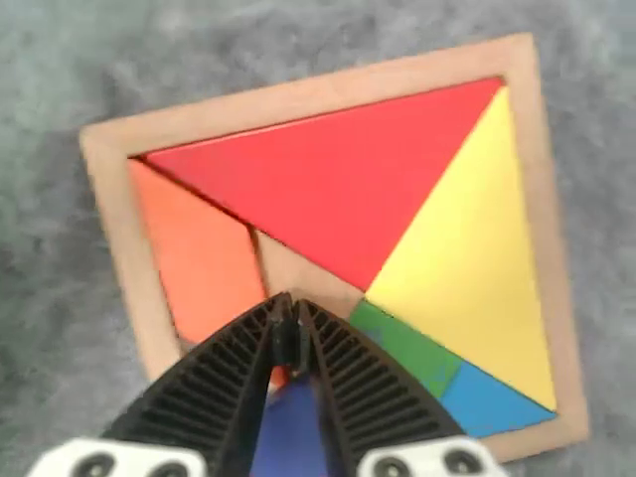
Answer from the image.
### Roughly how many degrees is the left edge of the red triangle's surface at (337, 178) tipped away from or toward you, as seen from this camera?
6° toward

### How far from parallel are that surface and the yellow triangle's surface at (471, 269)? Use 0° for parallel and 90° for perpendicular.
2°

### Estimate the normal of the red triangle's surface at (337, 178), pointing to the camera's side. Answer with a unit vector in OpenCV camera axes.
(0.06, 0.11, -0.99)

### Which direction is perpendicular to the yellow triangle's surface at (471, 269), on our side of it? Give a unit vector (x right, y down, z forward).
(0.10, 0.12, -0.99)

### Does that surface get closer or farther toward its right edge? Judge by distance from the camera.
farther

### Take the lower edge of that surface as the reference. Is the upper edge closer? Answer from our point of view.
yes

